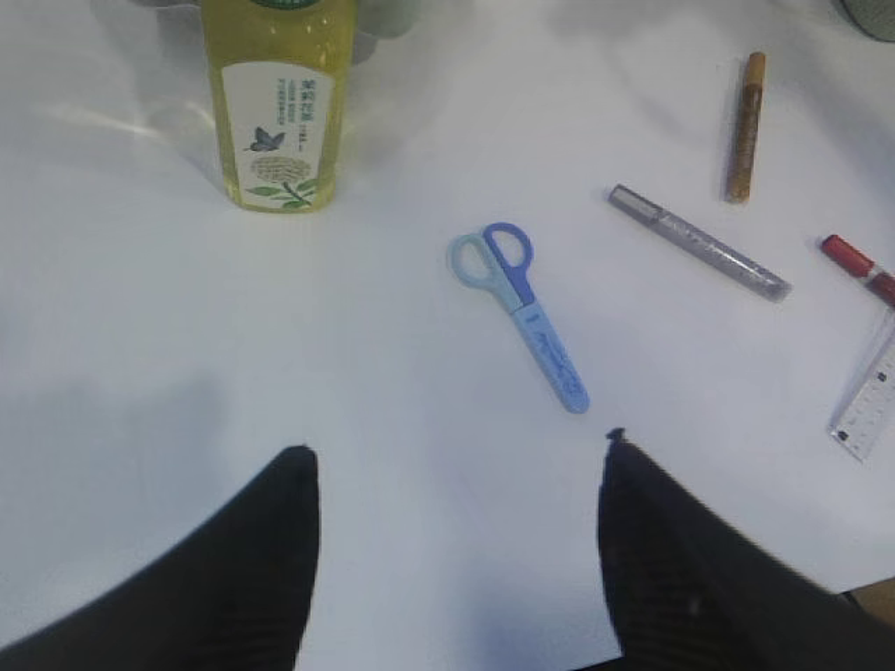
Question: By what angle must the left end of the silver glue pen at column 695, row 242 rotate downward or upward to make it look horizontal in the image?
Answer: turn it 31° down

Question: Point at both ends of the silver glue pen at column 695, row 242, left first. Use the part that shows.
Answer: column 611, row 191 and column 785, row 296

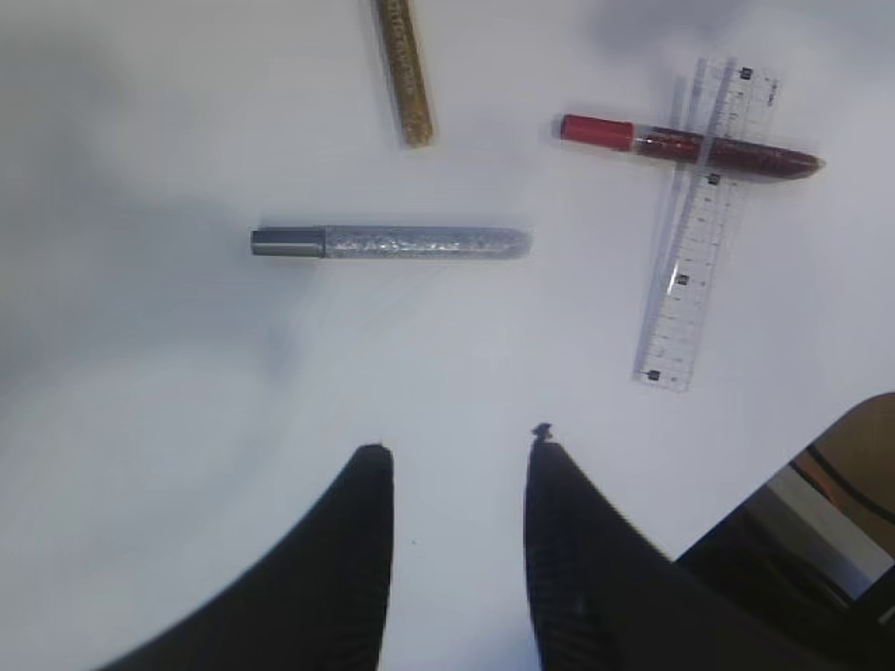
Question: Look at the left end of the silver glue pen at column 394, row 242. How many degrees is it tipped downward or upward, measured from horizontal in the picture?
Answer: 0°

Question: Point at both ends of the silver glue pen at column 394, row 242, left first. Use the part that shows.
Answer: column 252, row 241 and column 530, row 243

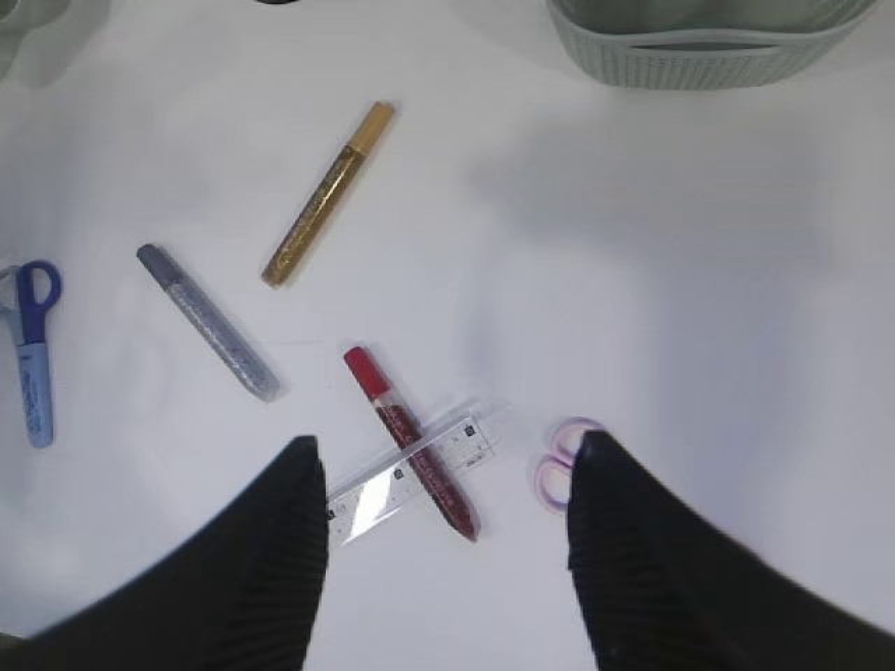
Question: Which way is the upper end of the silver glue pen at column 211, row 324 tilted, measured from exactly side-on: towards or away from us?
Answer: away

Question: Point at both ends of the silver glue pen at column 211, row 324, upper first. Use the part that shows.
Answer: column 143, row 245 and column 274, row 397

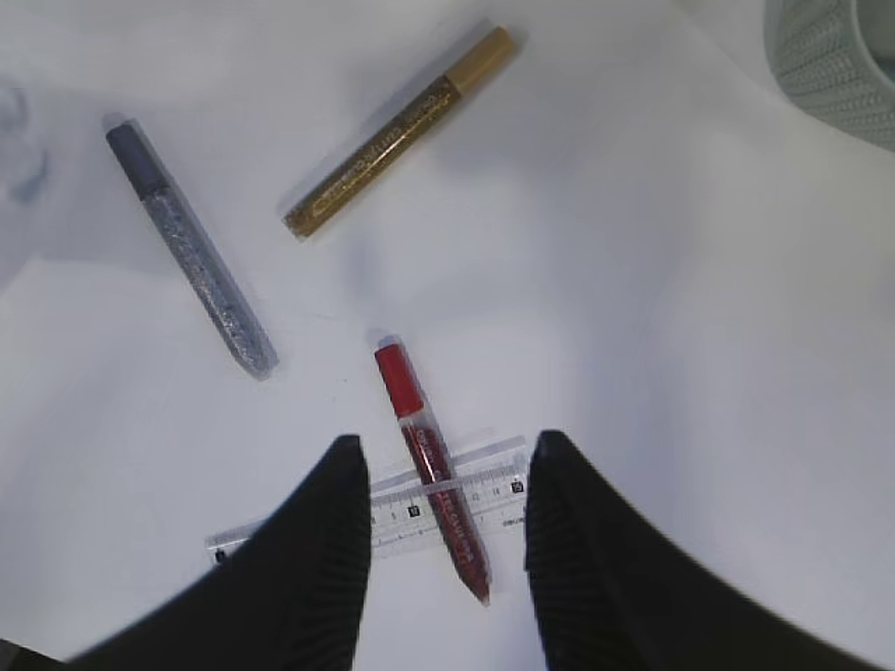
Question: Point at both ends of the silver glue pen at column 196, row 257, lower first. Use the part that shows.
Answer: column 270, row 374 and column 114, row 127

